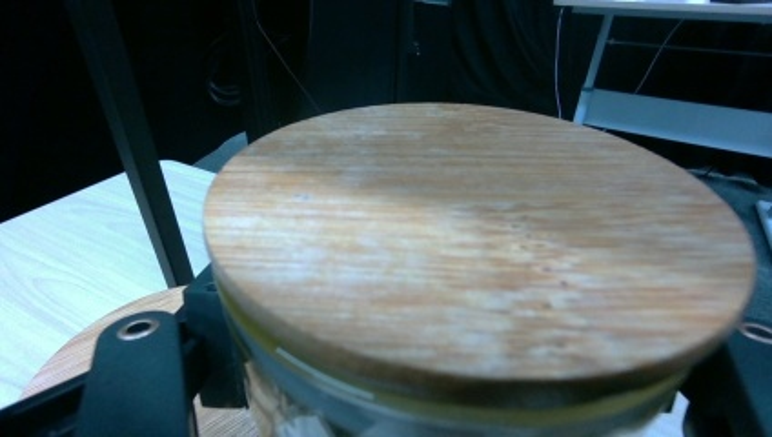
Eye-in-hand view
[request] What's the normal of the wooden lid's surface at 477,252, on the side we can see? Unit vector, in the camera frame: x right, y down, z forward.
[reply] [0.03, -0.81, -0.59]
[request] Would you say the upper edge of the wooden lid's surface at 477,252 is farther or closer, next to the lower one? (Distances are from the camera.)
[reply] farther
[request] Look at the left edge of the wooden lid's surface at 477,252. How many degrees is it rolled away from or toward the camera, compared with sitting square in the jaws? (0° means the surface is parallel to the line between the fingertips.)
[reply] 1° toward
